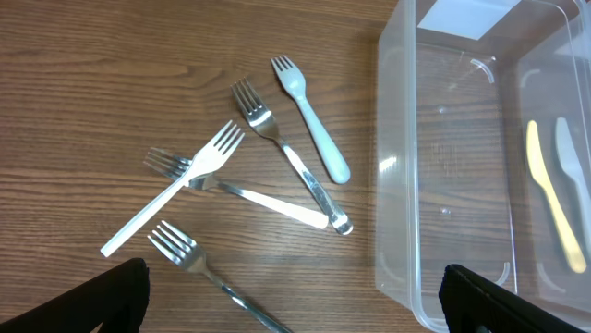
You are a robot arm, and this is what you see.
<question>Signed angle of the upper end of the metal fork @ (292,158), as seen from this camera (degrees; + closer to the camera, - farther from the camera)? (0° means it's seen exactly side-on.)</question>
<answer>-6</answer>
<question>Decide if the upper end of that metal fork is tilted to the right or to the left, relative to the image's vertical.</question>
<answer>Left.</answer>
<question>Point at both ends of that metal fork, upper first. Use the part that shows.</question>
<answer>(234,83) and (350,232)</answer>
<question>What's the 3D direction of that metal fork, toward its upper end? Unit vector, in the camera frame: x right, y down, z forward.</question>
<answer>(-0.61, -0.79, 0.07)</answer>
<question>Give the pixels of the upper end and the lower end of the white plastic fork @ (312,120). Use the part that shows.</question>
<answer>(278,55) and (344,183)</answer>
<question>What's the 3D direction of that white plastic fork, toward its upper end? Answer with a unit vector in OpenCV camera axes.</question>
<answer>(-0.44, -0.89, 0.12)</answer>
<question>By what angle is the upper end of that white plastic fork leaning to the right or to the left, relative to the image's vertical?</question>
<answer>Left by 27 deg.</answer>
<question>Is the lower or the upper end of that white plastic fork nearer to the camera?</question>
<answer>Lower.</answer>
